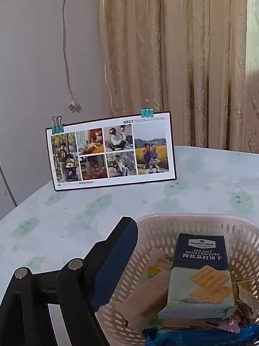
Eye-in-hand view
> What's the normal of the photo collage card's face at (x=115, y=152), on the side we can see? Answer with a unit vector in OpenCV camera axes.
[-0.16, 0.20, -0.97]
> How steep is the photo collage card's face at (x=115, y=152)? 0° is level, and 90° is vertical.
72 degrees
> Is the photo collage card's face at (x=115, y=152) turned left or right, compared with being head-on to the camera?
left
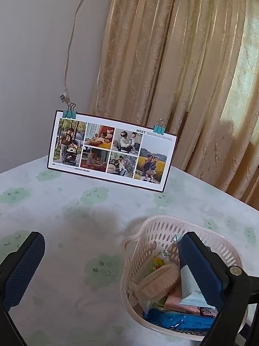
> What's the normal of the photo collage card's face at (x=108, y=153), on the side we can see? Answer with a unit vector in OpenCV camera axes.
[0.07, 0.21, -0.98]
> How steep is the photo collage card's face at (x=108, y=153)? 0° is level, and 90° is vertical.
72 degrees
